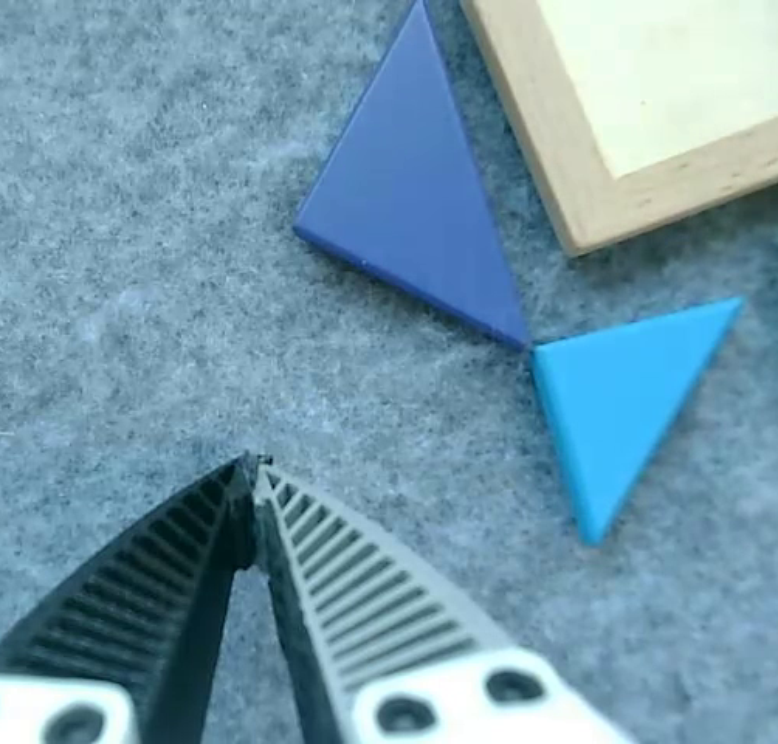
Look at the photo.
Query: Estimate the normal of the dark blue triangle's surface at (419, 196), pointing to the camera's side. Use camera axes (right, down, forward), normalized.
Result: [-0.02, -0.06, -1.00]
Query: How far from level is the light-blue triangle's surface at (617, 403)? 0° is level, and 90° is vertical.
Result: 1 deg
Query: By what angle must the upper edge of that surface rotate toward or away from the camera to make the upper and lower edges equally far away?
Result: turn it toward the camera by 2 deg
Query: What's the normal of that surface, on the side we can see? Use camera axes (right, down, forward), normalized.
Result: [-0.03, -0.08, -1.00]
